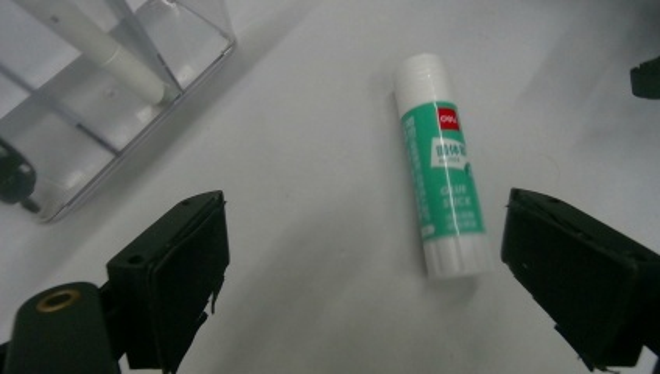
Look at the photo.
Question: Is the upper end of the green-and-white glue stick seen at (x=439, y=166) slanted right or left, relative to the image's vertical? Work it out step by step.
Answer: Ends: upper (x=415, y=55); lower (x=462, y=278)
Result: left

